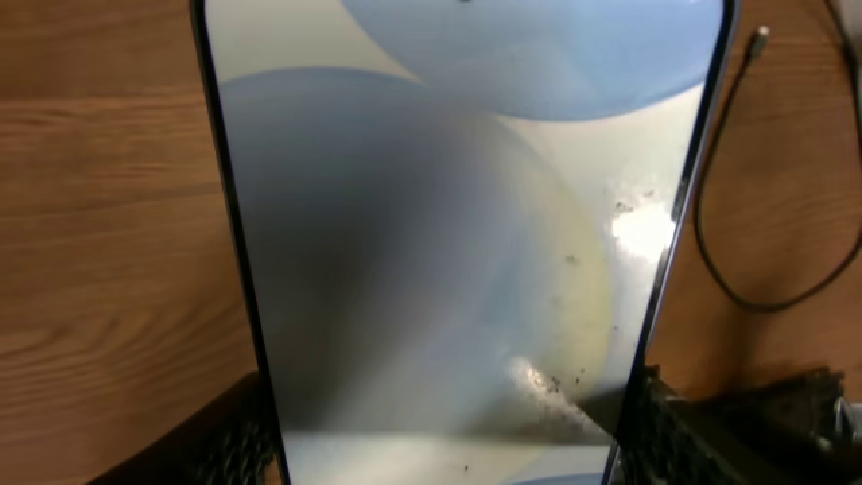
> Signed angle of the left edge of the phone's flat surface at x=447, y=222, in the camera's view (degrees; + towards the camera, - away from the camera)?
3
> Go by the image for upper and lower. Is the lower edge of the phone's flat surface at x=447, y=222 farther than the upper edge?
Yes.
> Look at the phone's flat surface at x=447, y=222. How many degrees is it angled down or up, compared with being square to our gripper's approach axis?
0 degrees.
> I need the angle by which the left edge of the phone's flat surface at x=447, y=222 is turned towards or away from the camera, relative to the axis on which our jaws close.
1 degree towards.
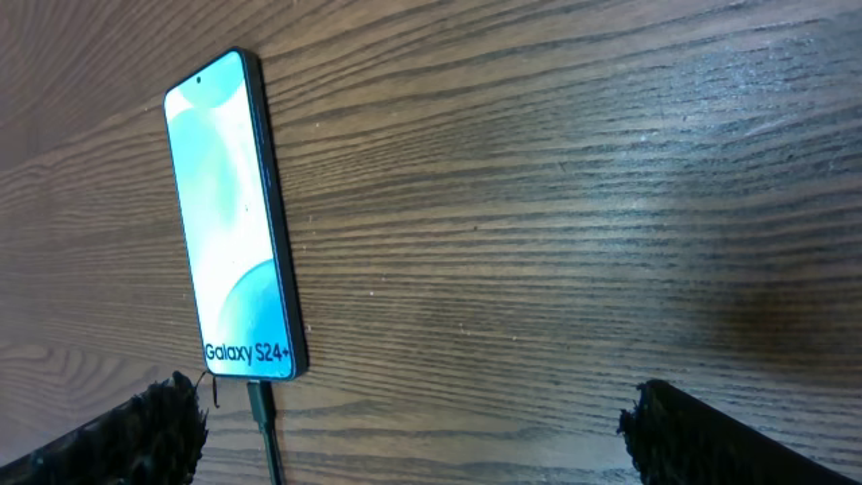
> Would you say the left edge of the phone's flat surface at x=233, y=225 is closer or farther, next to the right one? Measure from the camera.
Farther.
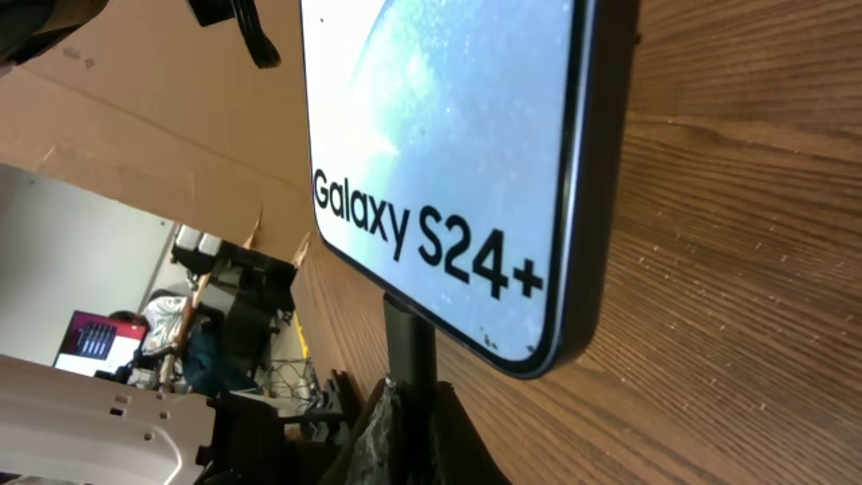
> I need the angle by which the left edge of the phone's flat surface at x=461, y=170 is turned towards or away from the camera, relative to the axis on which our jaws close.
51 degrees away.
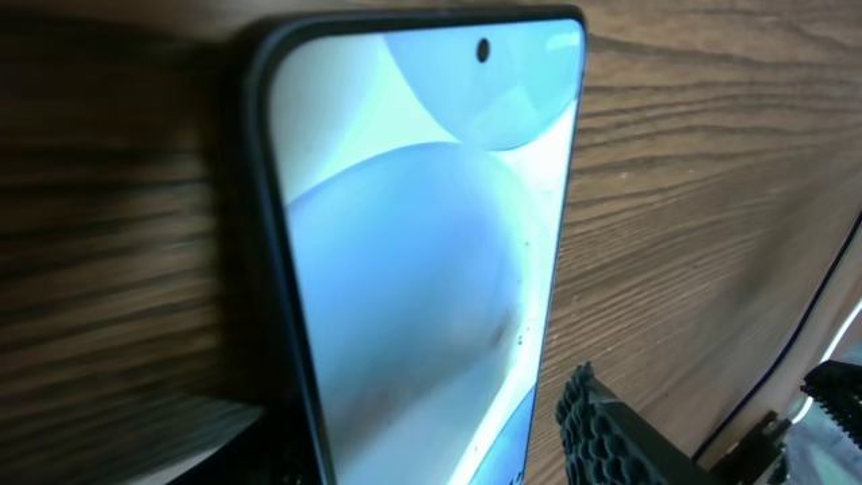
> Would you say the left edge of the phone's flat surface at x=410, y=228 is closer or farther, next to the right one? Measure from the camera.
Closer.
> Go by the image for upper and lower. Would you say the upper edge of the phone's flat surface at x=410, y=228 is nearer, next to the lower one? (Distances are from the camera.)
Yes.
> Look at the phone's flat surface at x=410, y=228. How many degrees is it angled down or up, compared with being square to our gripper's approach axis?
1 degree up.
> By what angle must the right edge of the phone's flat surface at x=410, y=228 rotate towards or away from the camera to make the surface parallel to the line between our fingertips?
Turn it 36 degrees towards the camera.
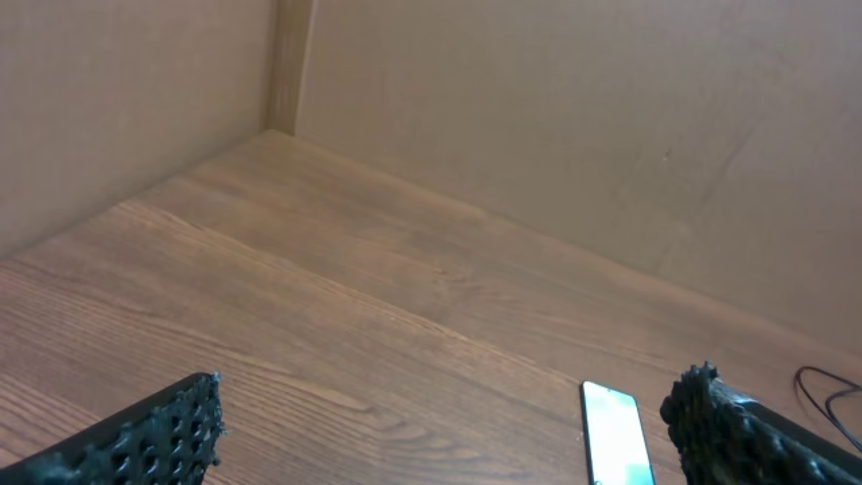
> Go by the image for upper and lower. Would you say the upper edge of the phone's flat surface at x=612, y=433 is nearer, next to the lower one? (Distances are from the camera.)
No.
